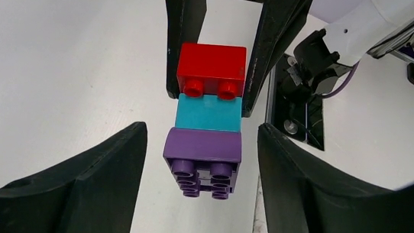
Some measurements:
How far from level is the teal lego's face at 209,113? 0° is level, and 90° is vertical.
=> 28 degrees
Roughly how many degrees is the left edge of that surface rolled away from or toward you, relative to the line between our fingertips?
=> 4 degrees away
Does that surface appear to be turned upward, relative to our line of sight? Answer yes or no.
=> yes
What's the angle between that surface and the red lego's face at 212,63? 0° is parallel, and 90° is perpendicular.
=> 8 degrees
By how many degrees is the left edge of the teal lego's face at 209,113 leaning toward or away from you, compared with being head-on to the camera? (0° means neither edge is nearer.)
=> 4 degrees away
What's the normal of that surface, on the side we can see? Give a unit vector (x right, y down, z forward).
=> x=-0.08, y=-0.29, z=-0.95
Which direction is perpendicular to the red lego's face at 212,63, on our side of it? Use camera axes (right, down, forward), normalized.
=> x=-0.02, y=-0.41, z=-0.91
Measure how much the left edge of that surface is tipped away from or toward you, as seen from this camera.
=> 0 degrees
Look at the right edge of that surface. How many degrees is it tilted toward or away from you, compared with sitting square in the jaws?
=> 0 degrees
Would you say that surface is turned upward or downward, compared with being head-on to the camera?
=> up
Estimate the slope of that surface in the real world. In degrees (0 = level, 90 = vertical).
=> 23 degrees
